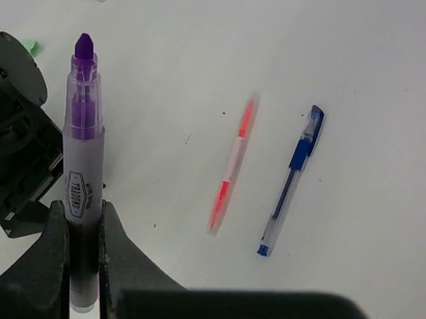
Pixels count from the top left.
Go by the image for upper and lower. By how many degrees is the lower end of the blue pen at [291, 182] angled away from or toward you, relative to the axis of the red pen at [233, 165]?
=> Away from me by 2 deg
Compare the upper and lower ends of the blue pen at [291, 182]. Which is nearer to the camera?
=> The lower end
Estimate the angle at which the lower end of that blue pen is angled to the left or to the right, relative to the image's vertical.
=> To the left by 21 deg
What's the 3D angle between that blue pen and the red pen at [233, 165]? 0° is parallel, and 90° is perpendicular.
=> 6 deg
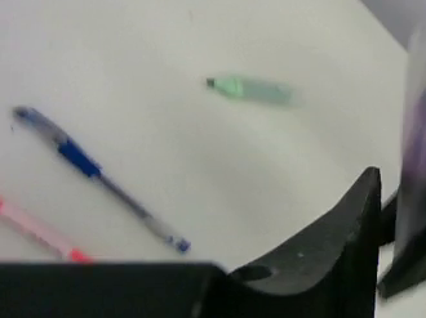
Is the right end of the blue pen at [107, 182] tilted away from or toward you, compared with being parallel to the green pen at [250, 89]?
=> Toward me
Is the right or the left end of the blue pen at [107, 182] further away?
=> The left end
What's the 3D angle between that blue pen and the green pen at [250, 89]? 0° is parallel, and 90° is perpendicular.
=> 50 deg
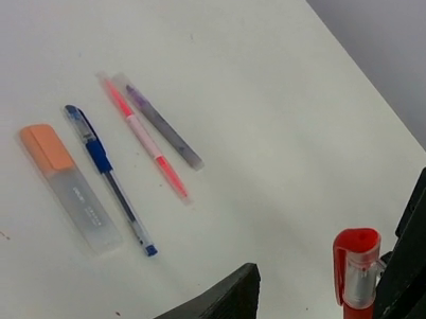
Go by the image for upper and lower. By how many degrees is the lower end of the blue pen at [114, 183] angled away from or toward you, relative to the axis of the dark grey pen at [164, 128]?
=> Toward me by 4 deg
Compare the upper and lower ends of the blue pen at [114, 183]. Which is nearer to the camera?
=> The lower end
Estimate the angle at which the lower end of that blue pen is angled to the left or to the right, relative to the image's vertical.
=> To the right by 29 deg
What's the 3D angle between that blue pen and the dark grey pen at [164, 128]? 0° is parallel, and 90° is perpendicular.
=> 14 deg
